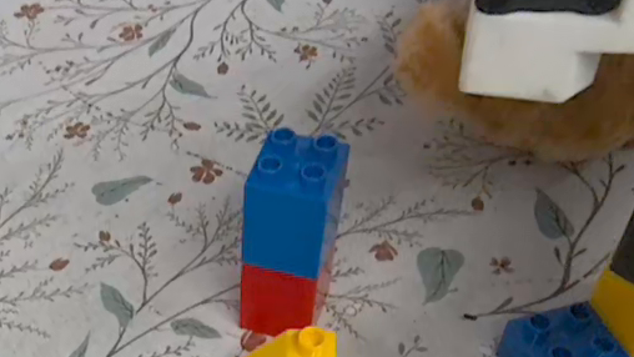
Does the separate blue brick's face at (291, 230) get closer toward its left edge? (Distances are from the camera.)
no
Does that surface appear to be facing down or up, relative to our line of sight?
down
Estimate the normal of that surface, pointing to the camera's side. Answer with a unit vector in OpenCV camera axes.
x=-0.19, y=0.54, z=-0.82
